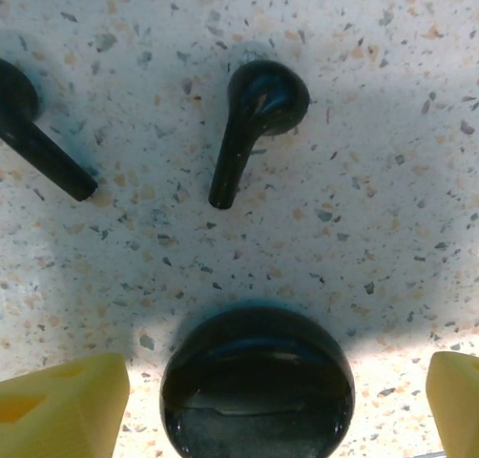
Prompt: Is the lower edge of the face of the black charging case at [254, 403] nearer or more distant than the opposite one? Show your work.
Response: Normal (right, down, forward): x=0.00, y=0.28, z=-0.96
Result: more distant

